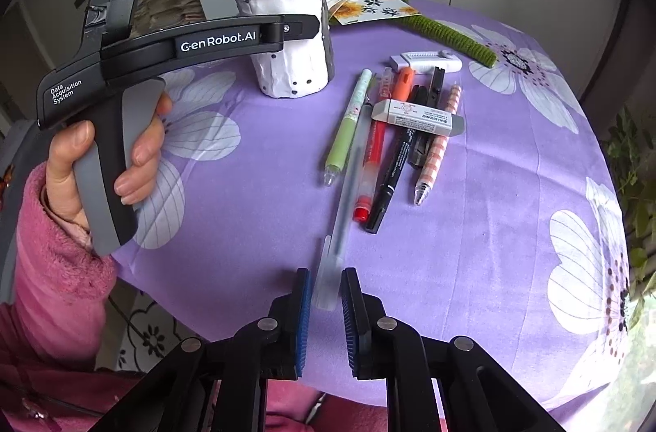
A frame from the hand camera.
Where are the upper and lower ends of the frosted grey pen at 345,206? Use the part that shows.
367,103 and 321,309
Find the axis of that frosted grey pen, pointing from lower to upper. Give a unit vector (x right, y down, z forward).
(0.23, -0.89, 0.38)
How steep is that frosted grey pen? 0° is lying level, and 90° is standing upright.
2°
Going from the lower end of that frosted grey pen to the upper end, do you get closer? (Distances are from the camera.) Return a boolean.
False
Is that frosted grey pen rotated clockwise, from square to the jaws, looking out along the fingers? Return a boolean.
True
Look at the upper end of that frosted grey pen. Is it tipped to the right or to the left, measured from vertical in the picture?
Right
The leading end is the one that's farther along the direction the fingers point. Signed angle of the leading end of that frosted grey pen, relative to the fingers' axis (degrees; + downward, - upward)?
-51
